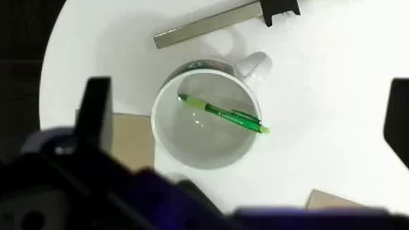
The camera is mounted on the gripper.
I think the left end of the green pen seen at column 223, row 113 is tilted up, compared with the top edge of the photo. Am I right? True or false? True.
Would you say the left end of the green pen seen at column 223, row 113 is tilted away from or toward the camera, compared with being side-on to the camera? Away.
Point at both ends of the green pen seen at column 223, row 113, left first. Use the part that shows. column 178, row 97 and column 270, row 129
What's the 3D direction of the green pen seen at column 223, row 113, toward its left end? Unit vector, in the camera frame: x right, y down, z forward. x=-0.78, y=-0.28, z=0.56
